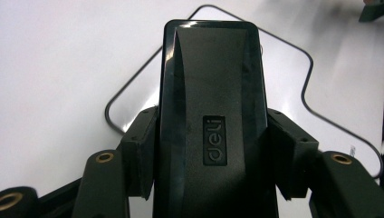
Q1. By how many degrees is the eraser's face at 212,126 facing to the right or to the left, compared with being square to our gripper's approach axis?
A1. 5 deg right

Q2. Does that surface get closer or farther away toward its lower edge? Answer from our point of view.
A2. closer

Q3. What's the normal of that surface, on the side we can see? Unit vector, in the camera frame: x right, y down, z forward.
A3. (0.06, -0.31, -0.95)

